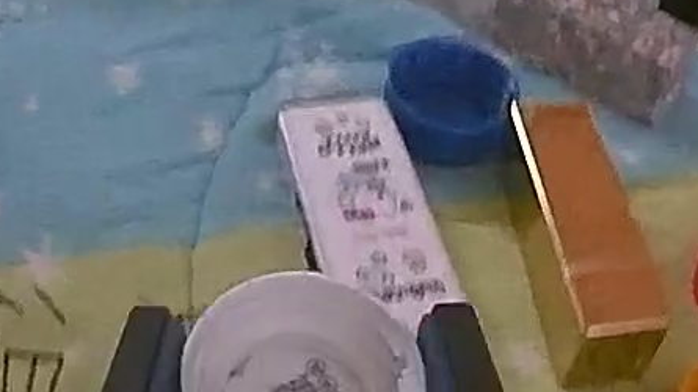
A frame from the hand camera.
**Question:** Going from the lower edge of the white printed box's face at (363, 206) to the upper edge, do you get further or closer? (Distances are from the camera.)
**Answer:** further

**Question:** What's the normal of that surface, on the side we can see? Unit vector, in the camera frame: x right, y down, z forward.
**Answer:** (0.07, -0.67, -0.74)

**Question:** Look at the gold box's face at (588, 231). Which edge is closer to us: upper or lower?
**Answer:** the lower edge

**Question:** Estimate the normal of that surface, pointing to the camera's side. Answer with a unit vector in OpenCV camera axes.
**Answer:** (0.04, -0.66, -0.75)

